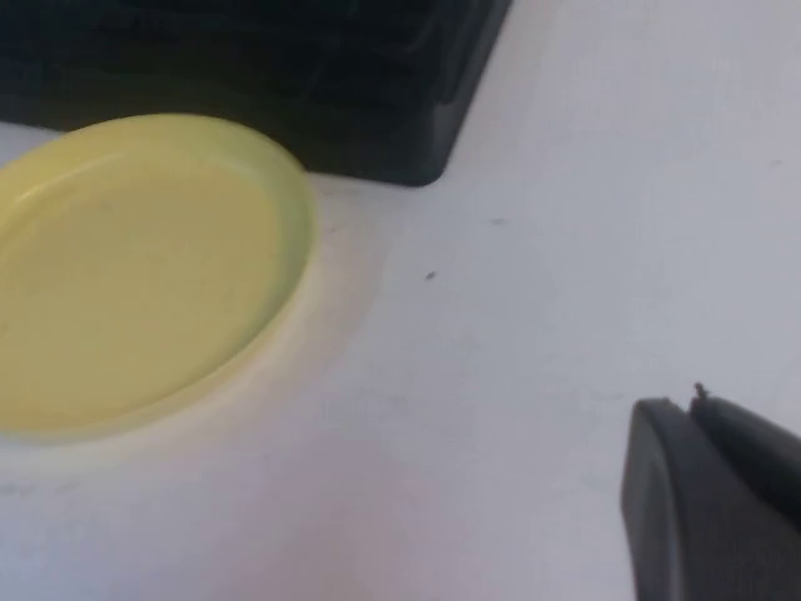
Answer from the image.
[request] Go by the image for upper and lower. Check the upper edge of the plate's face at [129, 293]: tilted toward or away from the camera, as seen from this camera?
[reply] Away.
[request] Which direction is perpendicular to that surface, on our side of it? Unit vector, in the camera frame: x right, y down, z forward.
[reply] (-0.04, -0.65, -0.76)
